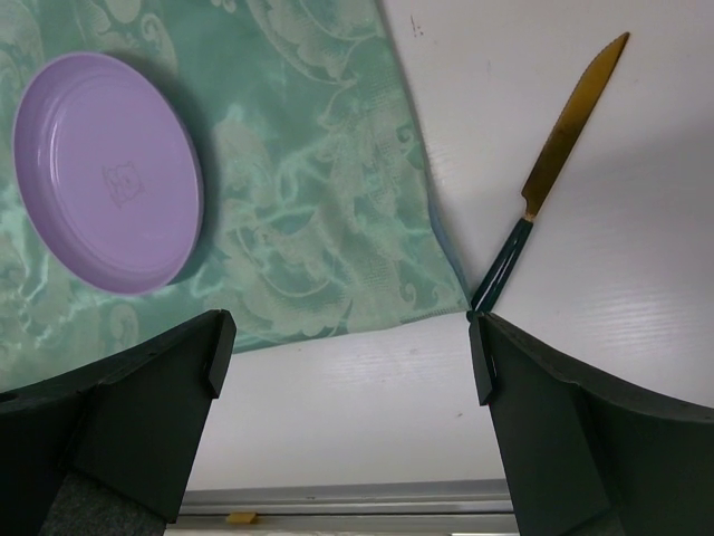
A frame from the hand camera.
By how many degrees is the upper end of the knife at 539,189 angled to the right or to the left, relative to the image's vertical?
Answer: to the right by 26 degrees
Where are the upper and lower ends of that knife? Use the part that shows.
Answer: 617,29 and 475,321
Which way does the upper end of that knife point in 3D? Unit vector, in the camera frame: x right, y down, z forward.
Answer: (0.33, -0.88, -0.34)
